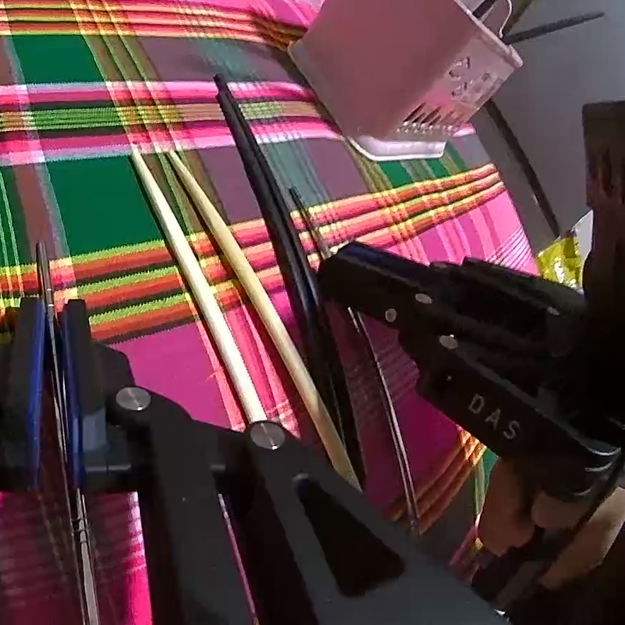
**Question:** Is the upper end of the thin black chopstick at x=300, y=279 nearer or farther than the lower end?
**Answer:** Farther

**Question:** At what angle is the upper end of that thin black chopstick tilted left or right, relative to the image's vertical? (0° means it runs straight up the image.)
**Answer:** 19° left

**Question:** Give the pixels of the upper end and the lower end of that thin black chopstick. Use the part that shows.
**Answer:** x=211, y=77 and x=353, y=489

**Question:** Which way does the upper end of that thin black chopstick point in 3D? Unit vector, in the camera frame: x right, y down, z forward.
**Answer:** [-0.34, -0.94, 0.08]

